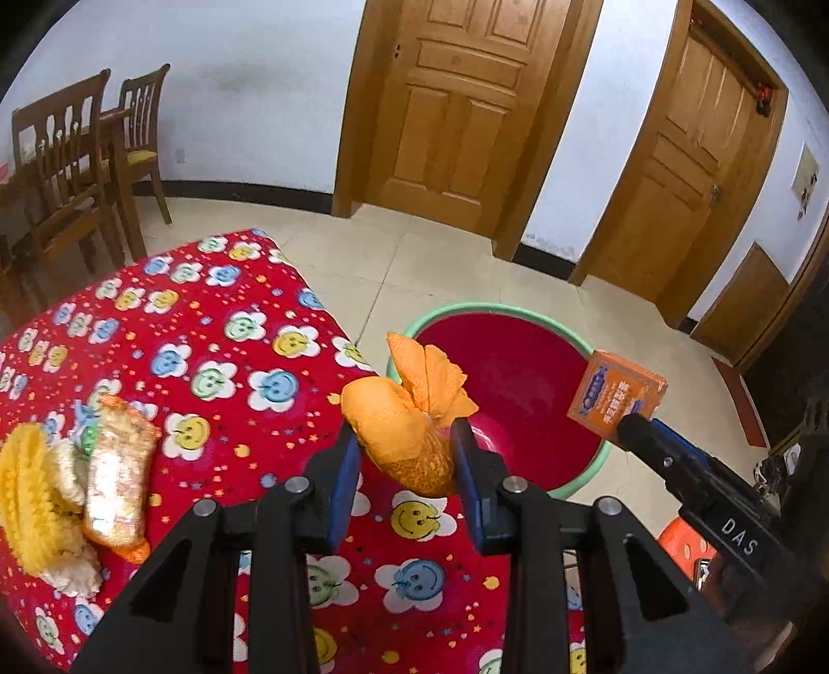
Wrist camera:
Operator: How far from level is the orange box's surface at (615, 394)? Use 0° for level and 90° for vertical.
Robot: 76°
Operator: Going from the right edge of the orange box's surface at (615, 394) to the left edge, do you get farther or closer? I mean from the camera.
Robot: Farther
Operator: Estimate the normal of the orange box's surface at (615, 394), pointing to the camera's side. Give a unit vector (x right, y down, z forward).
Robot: [-0.80, 0.03, -0.60]
